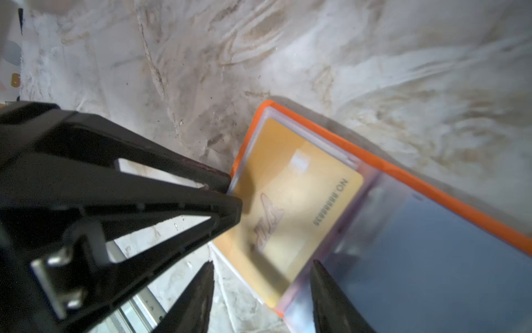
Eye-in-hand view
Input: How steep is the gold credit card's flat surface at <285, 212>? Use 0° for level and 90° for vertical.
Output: 2 degrees.
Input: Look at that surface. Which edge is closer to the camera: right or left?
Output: The right edge.
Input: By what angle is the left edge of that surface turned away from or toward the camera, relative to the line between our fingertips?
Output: Away from the camera by 29 degrees.
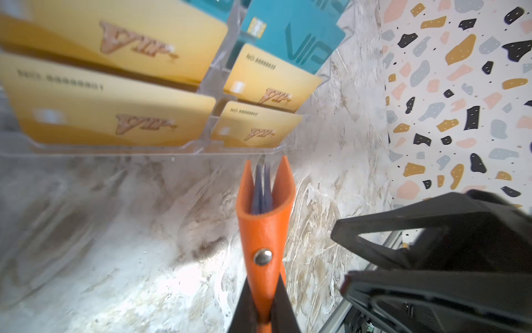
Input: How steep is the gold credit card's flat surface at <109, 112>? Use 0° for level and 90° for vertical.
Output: 60 degrees.
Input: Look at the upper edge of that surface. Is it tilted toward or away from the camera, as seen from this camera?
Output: Toward the camera.
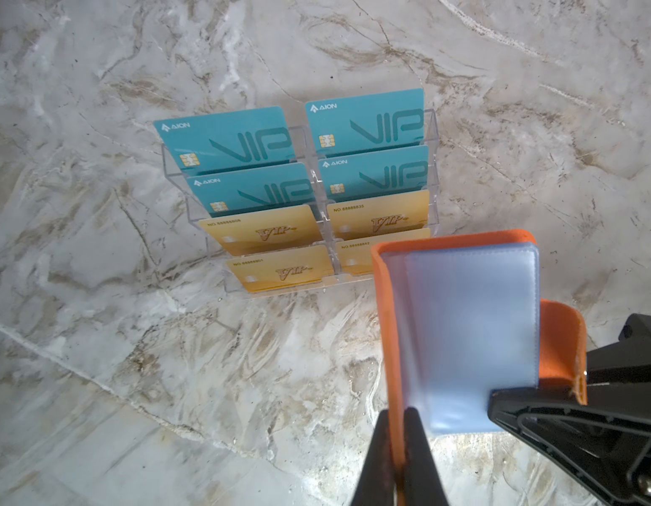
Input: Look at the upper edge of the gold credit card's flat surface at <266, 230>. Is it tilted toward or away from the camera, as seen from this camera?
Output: Toward the camera.
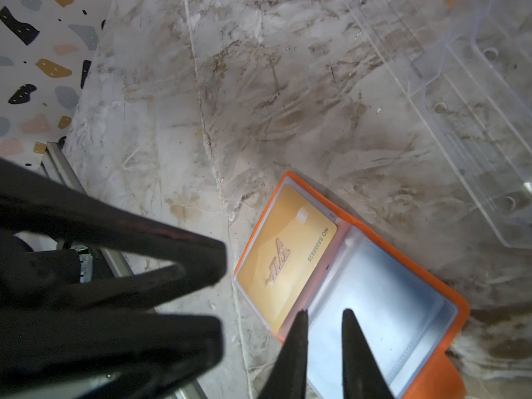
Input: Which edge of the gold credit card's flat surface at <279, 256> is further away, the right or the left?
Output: The left edge.
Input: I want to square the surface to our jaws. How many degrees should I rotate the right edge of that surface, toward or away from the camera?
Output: Turn it away from the camera by 30 degrees.
